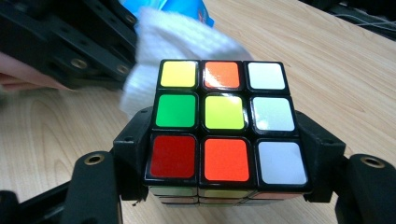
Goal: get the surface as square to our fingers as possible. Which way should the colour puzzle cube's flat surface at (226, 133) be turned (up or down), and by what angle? Turn it 45° down
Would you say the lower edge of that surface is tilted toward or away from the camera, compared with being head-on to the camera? Toward
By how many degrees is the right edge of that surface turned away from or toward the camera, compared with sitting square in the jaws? 1° toward
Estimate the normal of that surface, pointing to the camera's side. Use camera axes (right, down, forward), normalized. [0.00, -0.47, -0.88]
